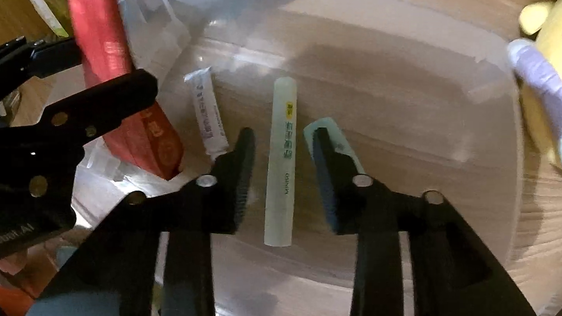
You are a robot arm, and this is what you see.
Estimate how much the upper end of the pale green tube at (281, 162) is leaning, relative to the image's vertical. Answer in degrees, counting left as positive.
-3
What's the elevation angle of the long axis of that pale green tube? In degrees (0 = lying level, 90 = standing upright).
1 deg.
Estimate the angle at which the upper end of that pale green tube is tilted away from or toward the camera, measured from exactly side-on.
Away from the camera by 12 deg.
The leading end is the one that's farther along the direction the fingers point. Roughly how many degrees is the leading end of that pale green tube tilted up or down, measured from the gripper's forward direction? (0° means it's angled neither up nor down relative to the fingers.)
Up by 44 deg.
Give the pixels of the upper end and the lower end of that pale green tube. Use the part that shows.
(285, 76) and (277, 247)
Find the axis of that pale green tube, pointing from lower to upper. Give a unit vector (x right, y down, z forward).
x=0.05, y=-0.98, z=0.20
